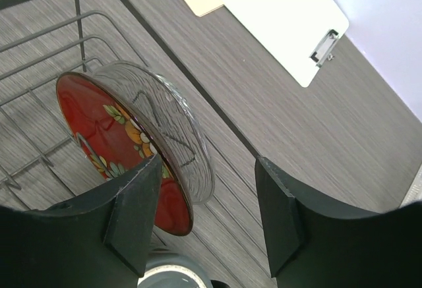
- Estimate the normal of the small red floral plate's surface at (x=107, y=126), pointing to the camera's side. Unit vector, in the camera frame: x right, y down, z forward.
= [-0.53, 0.64, -0.56]
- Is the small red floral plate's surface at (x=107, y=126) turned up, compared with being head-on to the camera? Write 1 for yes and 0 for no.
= 0
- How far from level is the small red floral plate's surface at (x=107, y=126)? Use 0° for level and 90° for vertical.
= 82°.
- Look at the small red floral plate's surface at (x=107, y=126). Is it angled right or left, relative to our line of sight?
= Left.
